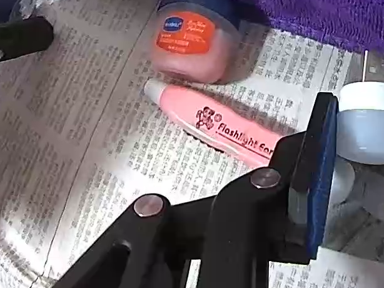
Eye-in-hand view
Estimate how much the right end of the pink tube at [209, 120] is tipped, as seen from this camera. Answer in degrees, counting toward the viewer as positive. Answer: 31
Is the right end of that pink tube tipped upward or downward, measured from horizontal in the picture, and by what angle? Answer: down by 30 degrees
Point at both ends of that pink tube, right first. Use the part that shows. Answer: [273, 155] and [147, 81]
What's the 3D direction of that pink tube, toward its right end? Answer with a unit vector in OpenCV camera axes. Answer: (0.74, 0.45, -0.50)
